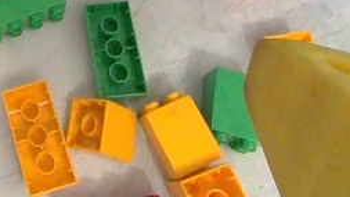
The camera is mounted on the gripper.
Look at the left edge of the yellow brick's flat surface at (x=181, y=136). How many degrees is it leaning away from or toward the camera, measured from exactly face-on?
toward the camera by 12°
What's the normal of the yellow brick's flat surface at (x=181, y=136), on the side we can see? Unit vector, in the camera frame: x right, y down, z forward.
x=0.21, y=-0.16, z=-0.97
